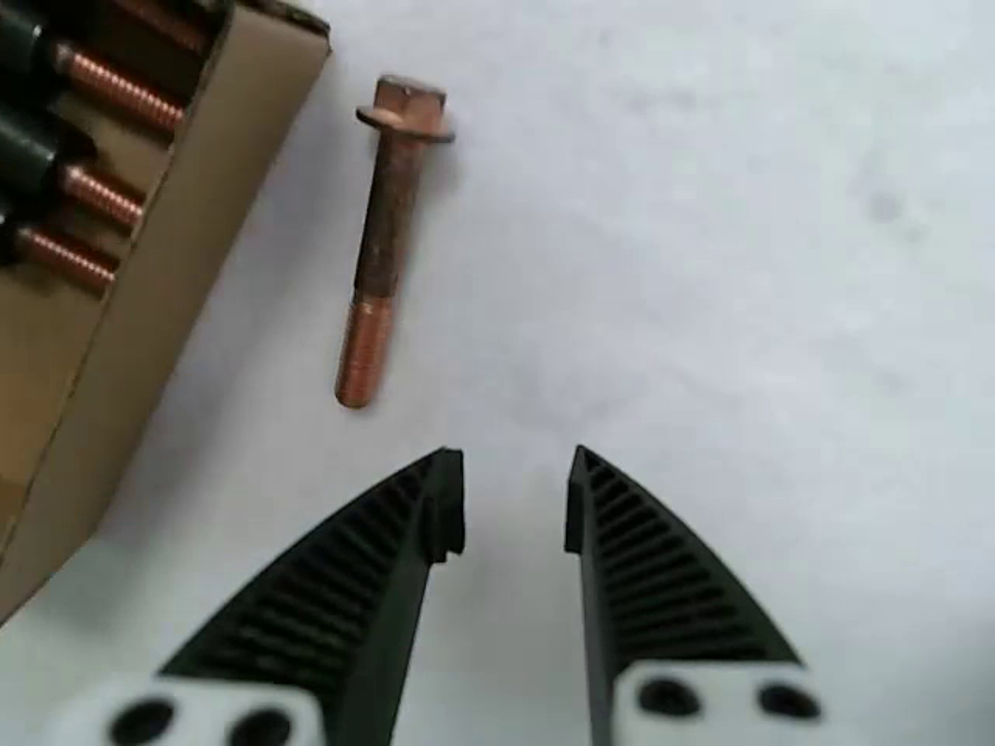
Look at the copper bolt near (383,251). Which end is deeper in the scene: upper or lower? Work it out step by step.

Ends: upper (412,80); lower (356,410)
Axis, lower to upper (right, down, forward): x=0.23, y=-0.89, z=-0.38
Result: Lower

